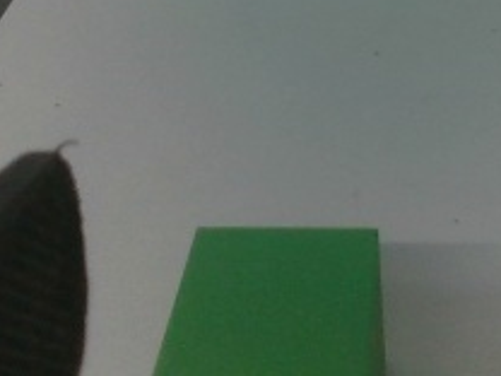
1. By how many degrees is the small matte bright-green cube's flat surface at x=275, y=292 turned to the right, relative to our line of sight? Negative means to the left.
-8
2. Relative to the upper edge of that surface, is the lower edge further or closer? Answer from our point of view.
closer
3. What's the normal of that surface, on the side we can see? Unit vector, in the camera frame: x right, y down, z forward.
(-0.11, -0.74, -0.66)
